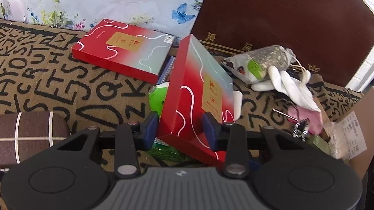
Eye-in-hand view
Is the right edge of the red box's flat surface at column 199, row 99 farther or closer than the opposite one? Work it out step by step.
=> Normal (right, down, forward): (0.73, -0.32, -0.60)
Result: Farther.
